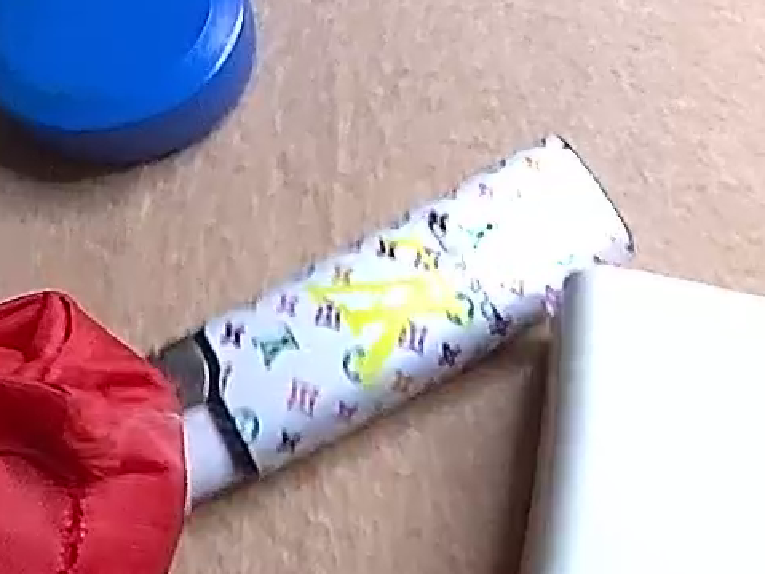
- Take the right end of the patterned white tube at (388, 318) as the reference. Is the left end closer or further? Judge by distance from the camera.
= closer
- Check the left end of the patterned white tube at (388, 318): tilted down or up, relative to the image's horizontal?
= down
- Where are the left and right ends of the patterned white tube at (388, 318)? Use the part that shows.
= (161, 440) and (608, 191)
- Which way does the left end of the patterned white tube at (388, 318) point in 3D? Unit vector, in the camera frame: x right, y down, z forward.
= (-0.86, 0.46, -0.22)
